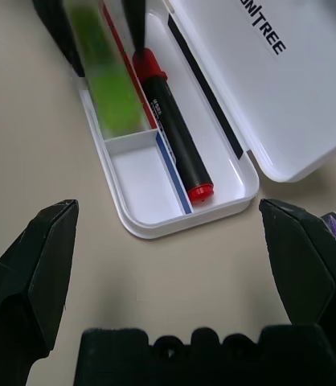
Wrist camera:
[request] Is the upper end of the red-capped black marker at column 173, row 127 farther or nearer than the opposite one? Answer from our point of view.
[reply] farther
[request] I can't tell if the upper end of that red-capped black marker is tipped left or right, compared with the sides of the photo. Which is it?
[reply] left
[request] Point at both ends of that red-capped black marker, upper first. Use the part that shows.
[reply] column 138, row 51 and column 206, row 199
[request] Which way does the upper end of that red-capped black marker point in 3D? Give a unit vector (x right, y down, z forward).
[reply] (-0.35, -0.86, 0.36)
